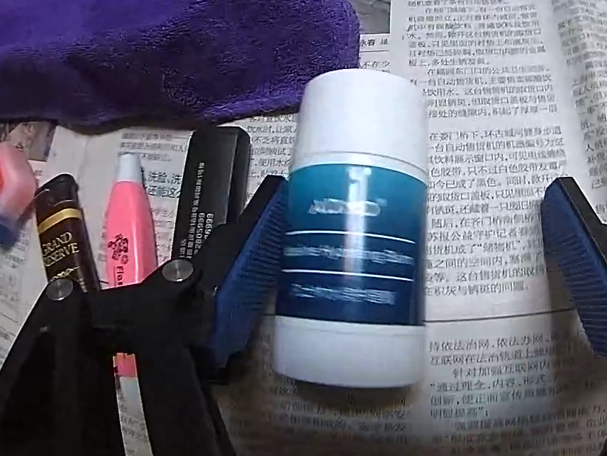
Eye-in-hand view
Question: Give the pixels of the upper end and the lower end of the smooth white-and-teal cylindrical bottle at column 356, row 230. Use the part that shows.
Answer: column 365, row 69 and column 353, row 389

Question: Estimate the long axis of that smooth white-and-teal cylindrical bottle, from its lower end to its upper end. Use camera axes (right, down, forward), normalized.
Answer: x=0.09, y=-0.98, z=0.19

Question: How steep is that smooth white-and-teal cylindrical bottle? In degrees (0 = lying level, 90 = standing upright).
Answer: 2°

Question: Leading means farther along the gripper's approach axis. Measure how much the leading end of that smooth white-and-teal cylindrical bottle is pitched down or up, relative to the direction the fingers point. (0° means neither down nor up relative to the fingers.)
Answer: Up by 43°

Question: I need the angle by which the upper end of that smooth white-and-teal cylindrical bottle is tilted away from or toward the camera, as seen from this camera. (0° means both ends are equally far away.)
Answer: Away from the camera by 13°

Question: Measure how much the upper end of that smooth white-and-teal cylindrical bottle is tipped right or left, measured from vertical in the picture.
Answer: Right by 2°

